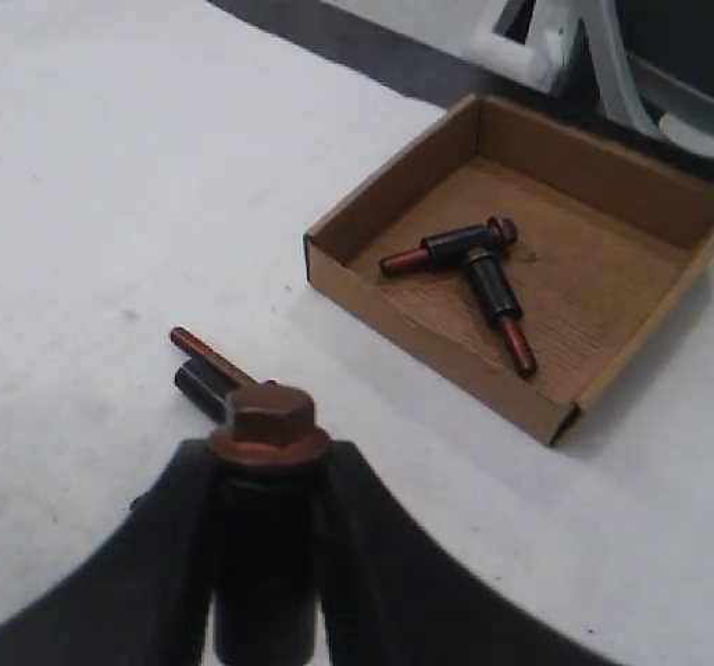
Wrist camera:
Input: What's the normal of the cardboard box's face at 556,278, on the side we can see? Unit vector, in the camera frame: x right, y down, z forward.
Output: x=0.02, y=-0.58, z=-0.81
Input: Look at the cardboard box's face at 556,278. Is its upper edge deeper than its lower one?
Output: Yes.
